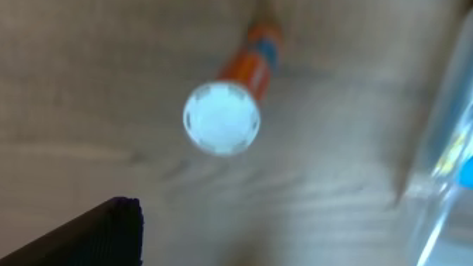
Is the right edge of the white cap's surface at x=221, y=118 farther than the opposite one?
Nope.
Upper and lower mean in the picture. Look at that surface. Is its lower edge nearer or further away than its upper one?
Further away.
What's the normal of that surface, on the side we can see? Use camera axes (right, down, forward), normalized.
[-0.20, 0.44, -0.88]
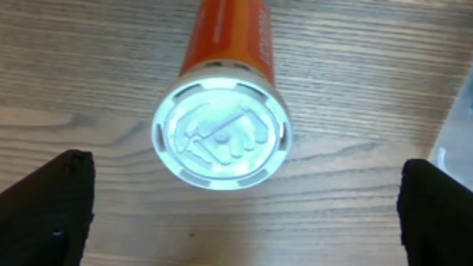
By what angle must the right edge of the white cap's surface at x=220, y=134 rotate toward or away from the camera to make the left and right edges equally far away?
Turn it 6° away from the camera.
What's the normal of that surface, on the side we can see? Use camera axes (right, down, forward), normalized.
[-0.05, 0.65, -0.76]
